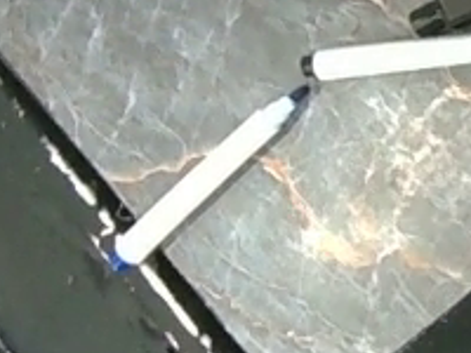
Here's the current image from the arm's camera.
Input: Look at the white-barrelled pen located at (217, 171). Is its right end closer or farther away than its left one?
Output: closer
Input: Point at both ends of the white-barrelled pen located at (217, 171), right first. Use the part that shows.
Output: (312, 84) and (114, 264)
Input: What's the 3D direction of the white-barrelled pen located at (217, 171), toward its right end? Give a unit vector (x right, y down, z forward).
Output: [0.65, -0.62, -0.44]
